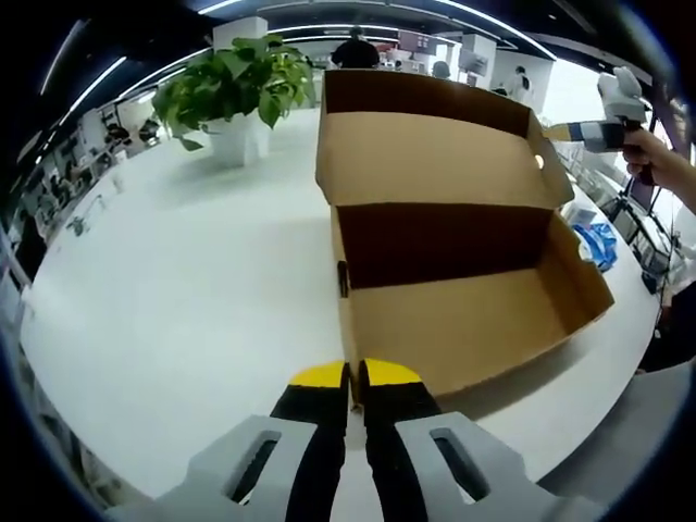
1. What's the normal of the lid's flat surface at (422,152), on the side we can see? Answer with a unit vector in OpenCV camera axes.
[0.02, -0.27, -0.96]
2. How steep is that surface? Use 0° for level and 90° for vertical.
25 degrees.
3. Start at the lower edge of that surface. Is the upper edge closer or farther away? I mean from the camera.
Farther away.
